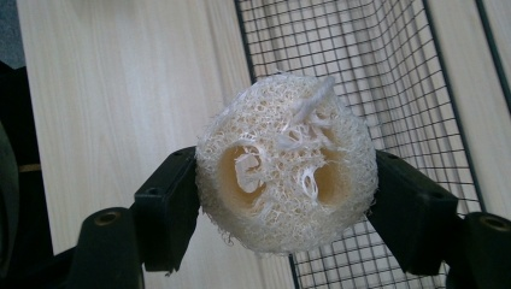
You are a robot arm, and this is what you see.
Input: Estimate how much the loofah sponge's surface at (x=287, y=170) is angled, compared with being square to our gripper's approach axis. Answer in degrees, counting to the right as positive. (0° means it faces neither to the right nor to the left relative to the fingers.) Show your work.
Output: Normal (right, down, forward): x=-0.06, y=0.09, z=-0.99
Fingers: x=-0.01, y=-0.31, z=0.95
Result: -4
